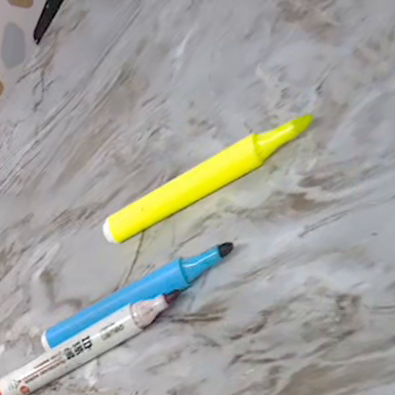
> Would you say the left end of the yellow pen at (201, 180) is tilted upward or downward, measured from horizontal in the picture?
down
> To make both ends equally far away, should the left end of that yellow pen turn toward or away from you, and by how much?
turn it toward me by 20°
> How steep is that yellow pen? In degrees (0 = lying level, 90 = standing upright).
2°
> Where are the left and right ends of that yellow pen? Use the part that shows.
(104, 235) and (312, 118)
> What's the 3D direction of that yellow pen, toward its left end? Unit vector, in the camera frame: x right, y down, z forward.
(-0.87, 0.36, 0.34)
